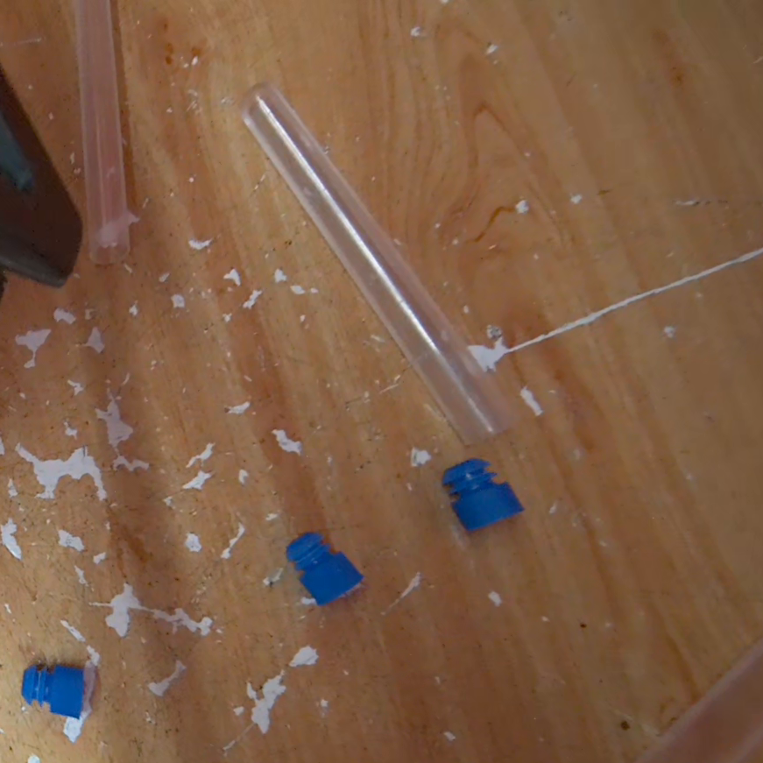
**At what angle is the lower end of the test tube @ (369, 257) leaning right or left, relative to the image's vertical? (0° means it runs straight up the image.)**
35° right

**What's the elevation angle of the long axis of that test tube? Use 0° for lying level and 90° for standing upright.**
2°

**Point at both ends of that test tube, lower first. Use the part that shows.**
(494, 435) and (251, 89)

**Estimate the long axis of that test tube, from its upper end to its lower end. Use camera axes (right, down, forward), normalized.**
x=0.52, y=0.85, z=-0.07

